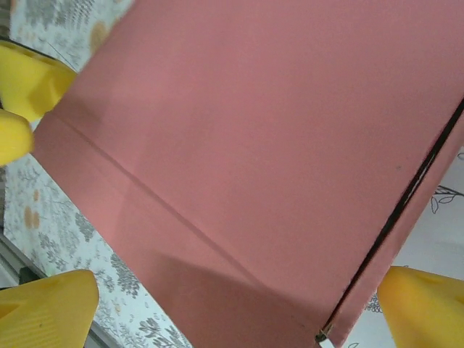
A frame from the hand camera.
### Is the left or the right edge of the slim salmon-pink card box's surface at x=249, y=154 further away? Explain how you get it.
Normal (right, down, forward): (-0.43, -0.31, -0.84)
Result: Left.

